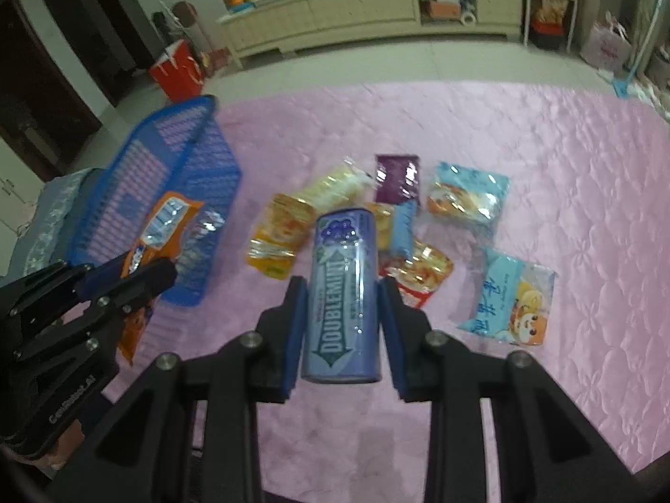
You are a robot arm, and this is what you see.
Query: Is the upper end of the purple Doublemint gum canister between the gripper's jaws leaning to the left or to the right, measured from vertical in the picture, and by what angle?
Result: right by 4°
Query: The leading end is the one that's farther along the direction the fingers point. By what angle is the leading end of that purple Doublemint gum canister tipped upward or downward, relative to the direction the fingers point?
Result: up by 35°
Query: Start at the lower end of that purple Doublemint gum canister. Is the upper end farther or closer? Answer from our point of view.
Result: farther
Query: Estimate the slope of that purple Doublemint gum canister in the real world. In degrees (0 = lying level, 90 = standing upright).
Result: 8°
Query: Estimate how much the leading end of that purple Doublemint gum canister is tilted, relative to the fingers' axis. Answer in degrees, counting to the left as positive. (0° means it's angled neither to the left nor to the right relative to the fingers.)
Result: -4
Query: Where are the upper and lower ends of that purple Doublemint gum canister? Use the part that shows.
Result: (349, 207) and (336, 384)
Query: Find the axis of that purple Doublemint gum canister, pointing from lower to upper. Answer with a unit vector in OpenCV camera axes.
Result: x=0.08, y=-0.84, z=0.53
